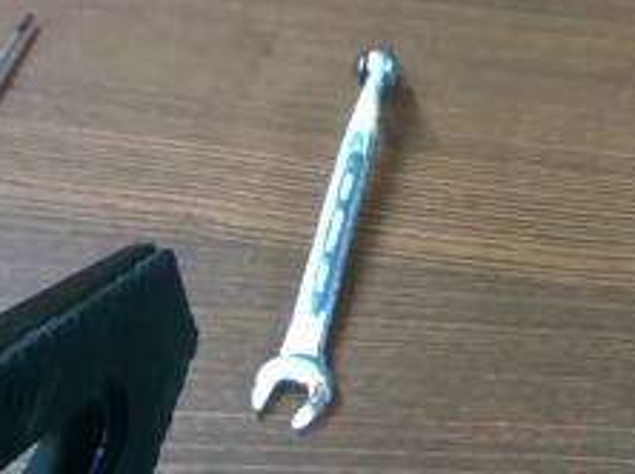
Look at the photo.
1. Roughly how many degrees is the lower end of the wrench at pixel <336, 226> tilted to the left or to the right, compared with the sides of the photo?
Left by 15 degrees.
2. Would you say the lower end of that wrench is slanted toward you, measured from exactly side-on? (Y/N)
Y
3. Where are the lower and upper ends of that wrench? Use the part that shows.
<283, 428> and <383, 46>
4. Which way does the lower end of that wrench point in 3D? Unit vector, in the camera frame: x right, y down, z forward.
(-0.19, 0.81, -0.56)
